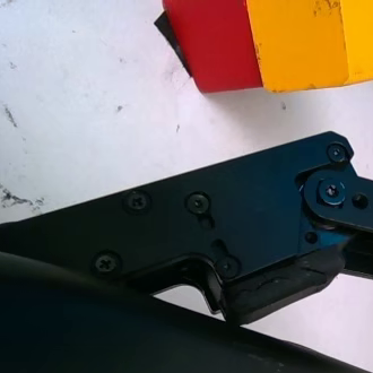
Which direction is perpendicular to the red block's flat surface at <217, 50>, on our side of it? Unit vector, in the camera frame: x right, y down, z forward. [-0.64, 0.55, -0.54]
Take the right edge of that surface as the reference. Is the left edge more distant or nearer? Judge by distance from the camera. More distant
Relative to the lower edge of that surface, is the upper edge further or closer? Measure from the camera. Closer
